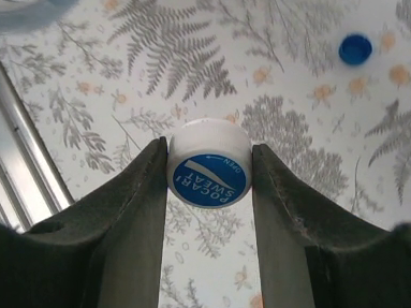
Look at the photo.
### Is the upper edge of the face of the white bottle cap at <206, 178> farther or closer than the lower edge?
Closer.

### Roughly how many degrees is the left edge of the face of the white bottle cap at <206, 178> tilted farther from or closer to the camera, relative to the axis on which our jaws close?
0°.

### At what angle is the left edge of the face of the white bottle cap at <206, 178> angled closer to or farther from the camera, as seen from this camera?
Farther from the camera by 2°.

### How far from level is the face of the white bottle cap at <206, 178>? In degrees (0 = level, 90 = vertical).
47°.

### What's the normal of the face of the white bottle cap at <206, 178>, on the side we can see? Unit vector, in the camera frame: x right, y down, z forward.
[-0.03, 0.63, -0.78]

